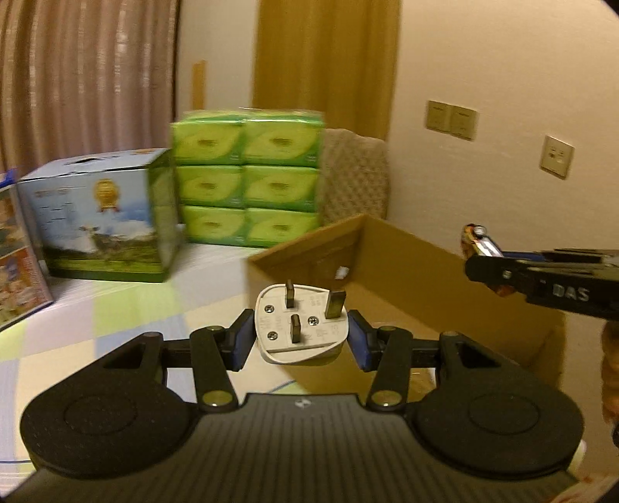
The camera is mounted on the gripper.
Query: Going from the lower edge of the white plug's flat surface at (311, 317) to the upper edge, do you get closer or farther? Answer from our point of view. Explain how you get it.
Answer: Normal (right, down, forward): [-0.02, -0.67, -0.74]
Result: Farther.
